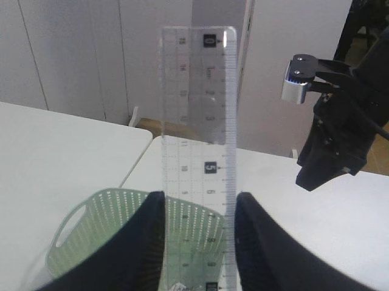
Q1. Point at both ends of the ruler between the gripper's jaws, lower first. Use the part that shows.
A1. (202, 290) and (197, 27)

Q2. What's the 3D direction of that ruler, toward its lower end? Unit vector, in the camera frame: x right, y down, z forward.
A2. [0.02, 0.99, 0.11]

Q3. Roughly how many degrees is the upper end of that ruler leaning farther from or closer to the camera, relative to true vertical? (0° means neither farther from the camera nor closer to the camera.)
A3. 30 degrees farther

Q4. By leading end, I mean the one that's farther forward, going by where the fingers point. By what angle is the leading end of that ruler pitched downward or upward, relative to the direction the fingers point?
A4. 73 degrees up

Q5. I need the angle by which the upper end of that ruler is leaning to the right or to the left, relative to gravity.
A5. 5 degrees left

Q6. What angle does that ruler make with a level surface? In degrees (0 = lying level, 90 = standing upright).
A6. 60 degrees

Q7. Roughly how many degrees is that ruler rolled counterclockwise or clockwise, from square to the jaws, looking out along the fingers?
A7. 2 degrees CCW

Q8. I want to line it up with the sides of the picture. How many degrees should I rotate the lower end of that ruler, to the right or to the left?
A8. turn it 1 degree left

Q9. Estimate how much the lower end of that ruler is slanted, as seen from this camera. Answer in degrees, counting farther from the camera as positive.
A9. 10

